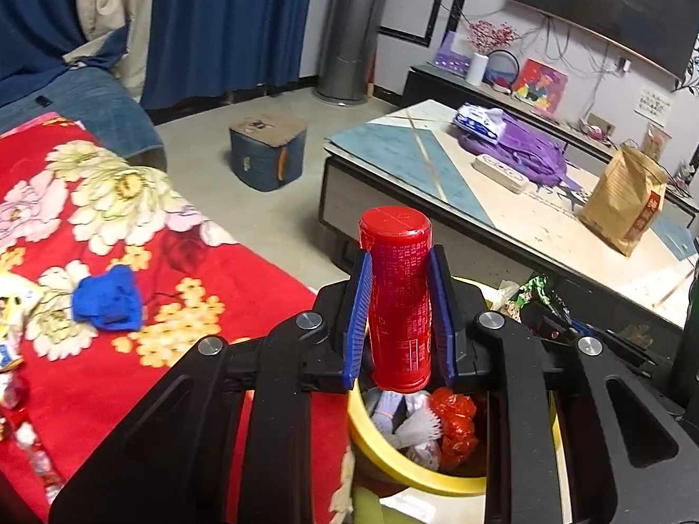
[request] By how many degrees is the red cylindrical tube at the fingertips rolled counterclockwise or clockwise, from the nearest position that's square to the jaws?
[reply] Counterclockwise by 3°
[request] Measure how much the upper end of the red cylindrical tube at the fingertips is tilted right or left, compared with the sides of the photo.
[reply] Left by 3°
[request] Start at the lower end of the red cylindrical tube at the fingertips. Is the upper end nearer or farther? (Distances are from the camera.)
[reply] Nearer
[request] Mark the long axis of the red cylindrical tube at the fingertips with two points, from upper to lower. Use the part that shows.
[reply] 396,205 and 405,393
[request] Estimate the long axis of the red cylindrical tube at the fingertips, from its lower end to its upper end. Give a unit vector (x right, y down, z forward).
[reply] (-0.10, -0.89, -0.45)
